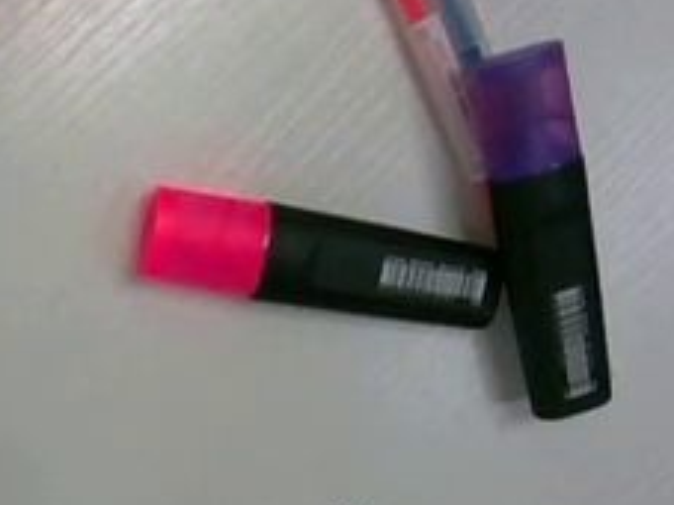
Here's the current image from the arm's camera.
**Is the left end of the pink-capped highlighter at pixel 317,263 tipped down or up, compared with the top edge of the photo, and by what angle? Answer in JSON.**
{"direction": "up", "degrees": 10}

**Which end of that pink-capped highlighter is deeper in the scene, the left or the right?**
Right

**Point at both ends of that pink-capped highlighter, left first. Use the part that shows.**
143,234 and 500,294

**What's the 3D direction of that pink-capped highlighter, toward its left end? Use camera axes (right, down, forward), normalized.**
[-0.91, -0.17, -0.38]

